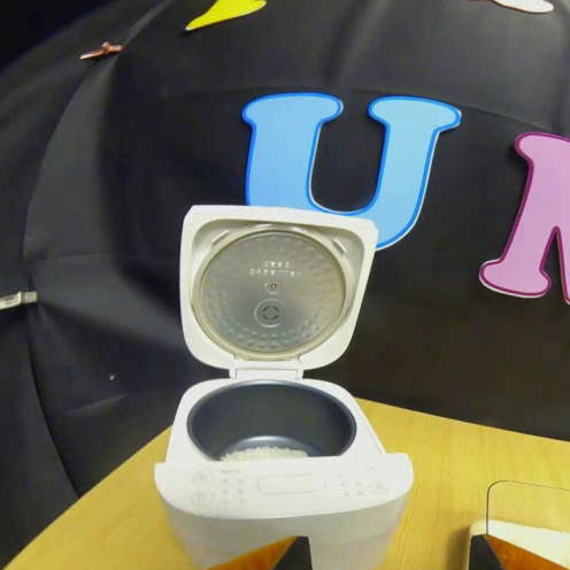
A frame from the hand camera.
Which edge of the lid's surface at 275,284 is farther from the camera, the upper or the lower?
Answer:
lower
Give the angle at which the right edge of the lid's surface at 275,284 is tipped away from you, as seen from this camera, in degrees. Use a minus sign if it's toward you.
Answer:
4
